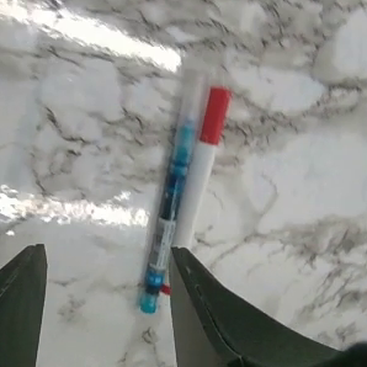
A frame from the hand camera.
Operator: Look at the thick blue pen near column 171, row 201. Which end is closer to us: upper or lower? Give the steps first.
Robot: Ends: upper column 195, row 88; lower column 146, row 312
Axis, lower to upper (right, down, forward): x=0.21, y=-0.95, z=-0.22
Result: upper
